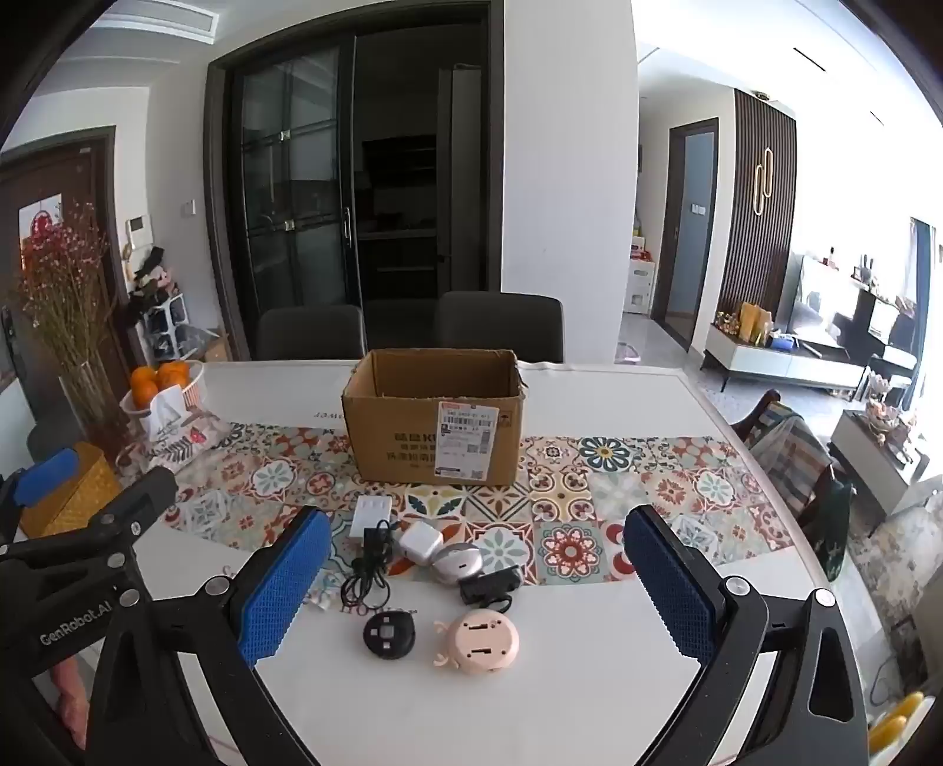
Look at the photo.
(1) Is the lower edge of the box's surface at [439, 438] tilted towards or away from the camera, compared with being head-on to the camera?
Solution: away
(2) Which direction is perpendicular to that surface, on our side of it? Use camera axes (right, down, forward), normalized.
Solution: x=-0.01, y=0.48, z=-0.88
